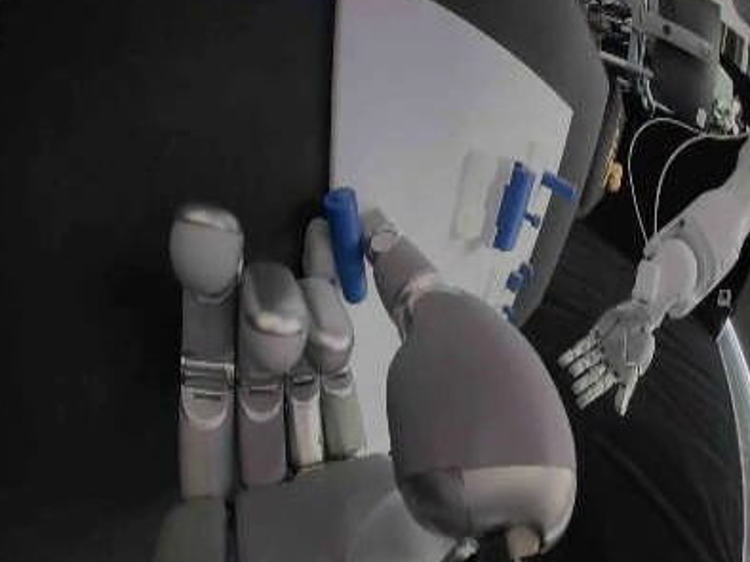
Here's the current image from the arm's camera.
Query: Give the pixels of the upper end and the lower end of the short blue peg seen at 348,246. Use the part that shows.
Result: 339,187 and 357,304
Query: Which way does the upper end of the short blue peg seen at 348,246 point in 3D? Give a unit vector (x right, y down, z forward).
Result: (-0.08, -0.74, -0.67)
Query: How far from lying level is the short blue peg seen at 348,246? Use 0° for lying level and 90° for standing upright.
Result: 1°.
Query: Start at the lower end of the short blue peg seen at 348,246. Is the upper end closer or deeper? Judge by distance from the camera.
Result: Closer.
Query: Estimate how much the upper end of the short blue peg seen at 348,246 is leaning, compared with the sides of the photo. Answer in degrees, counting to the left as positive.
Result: 9
